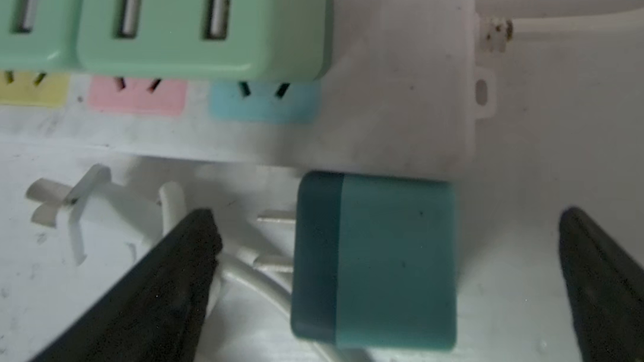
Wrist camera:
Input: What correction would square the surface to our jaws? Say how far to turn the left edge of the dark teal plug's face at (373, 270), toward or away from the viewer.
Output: turn it 8° toward the viewer
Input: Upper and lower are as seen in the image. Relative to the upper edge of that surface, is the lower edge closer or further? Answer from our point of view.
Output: further
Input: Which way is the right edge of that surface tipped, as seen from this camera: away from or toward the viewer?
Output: toward the viewer
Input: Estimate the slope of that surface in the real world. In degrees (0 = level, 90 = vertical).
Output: 2°
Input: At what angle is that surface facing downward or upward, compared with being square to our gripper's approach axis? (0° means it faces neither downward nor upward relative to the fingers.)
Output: 39° upward
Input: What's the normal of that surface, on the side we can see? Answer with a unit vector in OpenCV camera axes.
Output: [-0.27, 0.18, -0.94]
